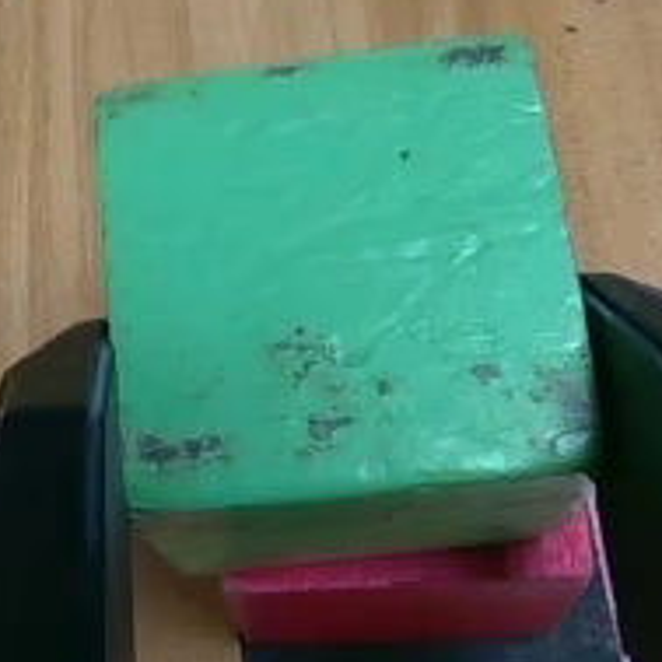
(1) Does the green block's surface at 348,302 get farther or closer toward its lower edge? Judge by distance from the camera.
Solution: Closer.
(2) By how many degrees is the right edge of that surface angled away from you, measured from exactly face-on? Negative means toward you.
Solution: 1
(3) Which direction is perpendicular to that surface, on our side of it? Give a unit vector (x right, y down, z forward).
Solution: x=0.00, y=-0.27, z=-0.96
